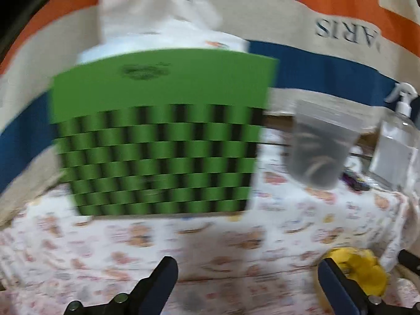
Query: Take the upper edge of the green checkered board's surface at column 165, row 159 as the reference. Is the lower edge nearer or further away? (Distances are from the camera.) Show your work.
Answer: Normal (right, down, forward): x=0.07, y=0.39, z=-0.92
Result: Further away
